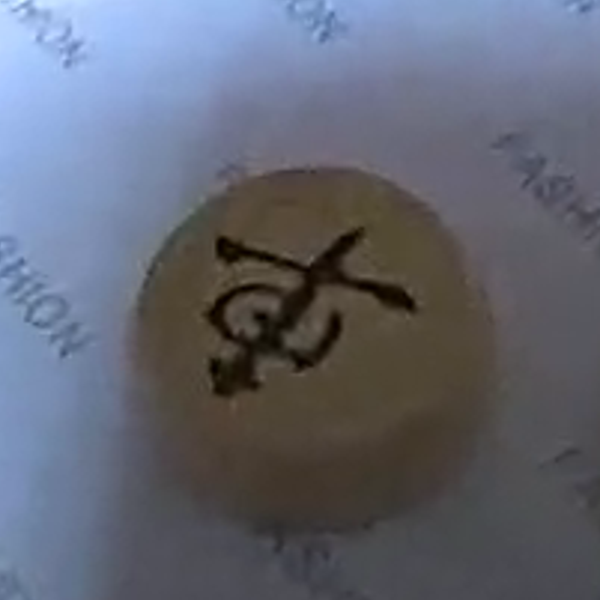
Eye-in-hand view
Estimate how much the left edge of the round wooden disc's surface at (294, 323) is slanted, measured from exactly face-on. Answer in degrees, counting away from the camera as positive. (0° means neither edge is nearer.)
8
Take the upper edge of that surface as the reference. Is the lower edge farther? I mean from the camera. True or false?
false
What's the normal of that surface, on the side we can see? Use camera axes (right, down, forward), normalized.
x=-0.12, y=-0.52, z=-0.84
